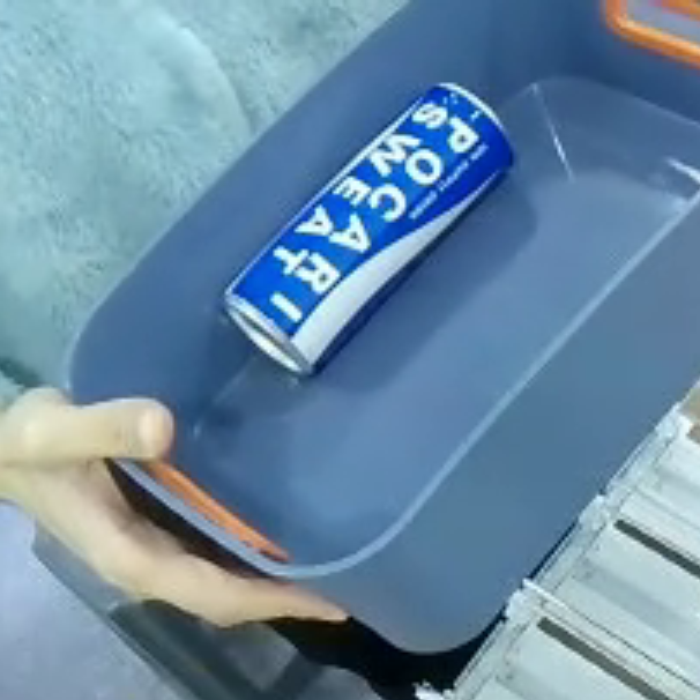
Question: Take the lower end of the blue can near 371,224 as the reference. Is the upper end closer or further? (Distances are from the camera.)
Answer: further

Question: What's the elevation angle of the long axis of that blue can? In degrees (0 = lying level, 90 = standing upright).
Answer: 1 deg

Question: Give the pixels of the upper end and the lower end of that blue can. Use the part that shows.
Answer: 486,104 and 261,349

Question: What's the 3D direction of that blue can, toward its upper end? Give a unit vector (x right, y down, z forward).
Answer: [0.63, -0.75, 0.21]

